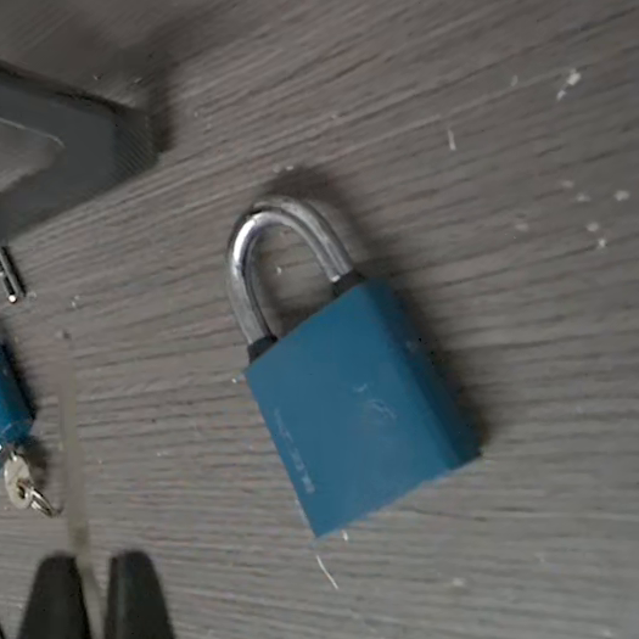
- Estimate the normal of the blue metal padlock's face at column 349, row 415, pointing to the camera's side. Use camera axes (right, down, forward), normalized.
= x=-0.60, y=0.12, z=-0.79
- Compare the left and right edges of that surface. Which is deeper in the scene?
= The left edge.
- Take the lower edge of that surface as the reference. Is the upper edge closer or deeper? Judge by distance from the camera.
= Closer.
